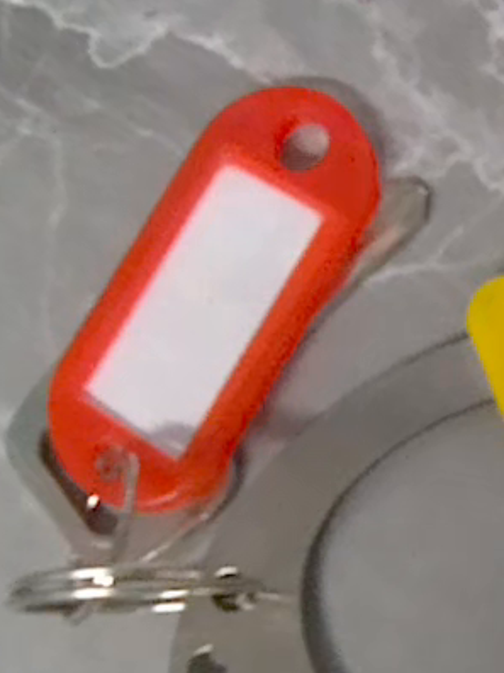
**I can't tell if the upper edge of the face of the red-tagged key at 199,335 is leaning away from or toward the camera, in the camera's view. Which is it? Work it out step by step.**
Normal (right, down, forward): (-0.33, -0.28, -0.90)
Result: away from the camera

